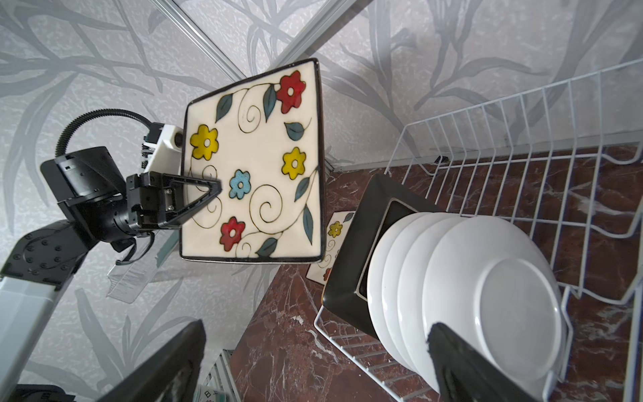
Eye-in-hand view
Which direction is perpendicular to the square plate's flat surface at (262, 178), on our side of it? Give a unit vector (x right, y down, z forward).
(-0.37, -0.11, -0.92)
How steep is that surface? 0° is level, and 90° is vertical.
40°
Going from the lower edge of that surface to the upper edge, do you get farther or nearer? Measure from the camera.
farther
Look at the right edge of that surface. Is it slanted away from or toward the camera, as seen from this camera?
toward the camera
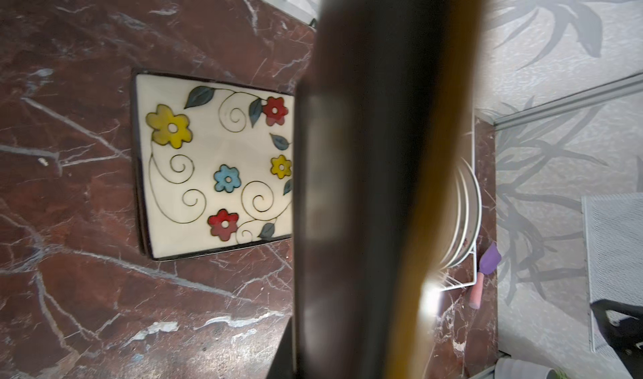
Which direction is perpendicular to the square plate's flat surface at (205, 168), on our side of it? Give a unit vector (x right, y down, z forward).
(0.55, -0.11, -0.83)
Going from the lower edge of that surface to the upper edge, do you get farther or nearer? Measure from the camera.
farther
